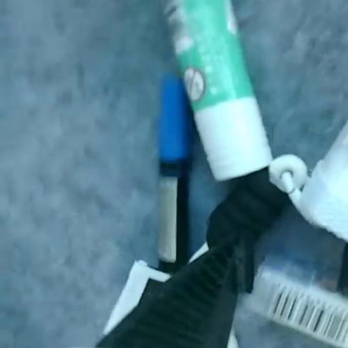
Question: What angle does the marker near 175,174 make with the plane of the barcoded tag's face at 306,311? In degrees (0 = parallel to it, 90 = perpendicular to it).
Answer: 3°

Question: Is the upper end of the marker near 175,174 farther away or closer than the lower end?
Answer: closer

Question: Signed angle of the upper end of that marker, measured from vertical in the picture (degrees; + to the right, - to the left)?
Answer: 1

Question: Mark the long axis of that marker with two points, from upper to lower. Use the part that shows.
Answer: 177,76 and 172,273

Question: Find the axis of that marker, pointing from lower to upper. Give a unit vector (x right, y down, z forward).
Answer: x=0.02, y=-0.98, z=-0.18

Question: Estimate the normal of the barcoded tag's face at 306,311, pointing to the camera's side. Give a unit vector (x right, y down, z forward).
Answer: x=-0.42, y=0.09, z=-0.90

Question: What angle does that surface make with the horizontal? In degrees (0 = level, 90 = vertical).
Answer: 5°

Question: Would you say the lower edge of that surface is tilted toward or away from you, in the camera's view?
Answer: away

